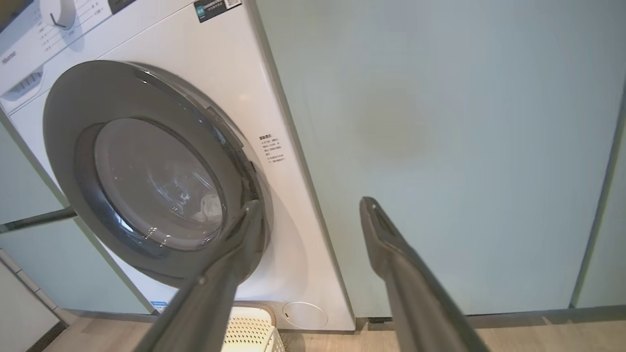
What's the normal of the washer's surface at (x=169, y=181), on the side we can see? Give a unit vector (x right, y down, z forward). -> x=-0.24, y=0.48, z=-0.84
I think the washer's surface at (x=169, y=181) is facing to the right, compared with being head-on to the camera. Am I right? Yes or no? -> no
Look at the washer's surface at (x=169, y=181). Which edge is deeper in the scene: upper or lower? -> the lower edge
